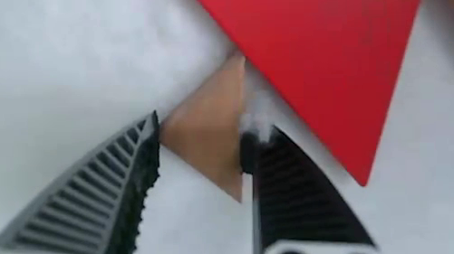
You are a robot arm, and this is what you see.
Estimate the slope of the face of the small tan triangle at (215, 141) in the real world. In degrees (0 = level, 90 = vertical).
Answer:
6°
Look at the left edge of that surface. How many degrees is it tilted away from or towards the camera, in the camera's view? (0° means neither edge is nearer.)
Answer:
away from the camera by 2°
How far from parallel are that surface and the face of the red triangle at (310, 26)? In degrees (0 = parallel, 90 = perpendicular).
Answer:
6°
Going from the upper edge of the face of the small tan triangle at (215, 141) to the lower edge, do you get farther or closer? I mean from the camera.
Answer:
farther
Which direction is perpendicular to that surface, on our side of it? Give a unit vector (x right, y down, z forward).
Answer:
x=-0.01, y=0.44, z=-0.90
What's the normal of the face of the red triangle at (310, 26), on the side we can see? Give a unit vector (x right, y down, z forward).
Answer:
x=0.05, y=0.51, z=-0.86
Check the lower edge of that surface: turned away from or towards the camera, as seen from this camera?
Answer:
away from the camera
